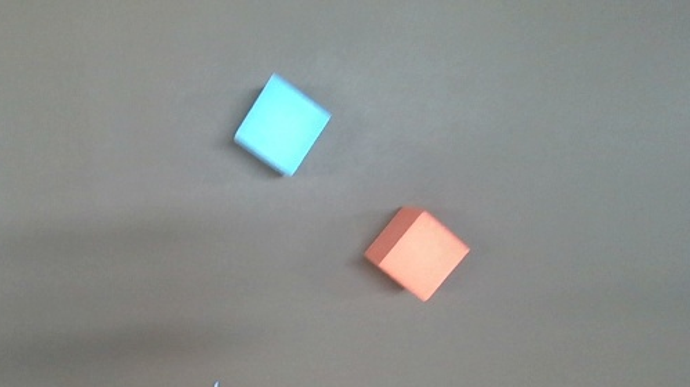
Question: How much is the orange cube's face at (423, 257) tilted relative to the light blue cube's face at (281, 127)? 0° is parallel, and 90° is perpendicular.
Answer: 3 deg

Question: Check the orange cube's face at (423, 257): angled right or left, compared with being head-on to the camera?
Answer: right

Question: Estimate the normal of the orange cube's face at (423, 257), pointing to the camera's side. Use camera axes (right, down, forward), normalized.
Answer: x=0.18, y=0.04, z=-0.98

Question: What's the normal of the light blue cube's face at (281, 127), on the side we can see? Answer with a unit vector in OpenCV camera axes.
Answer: x=0.22, y=0.07, z=-0.97

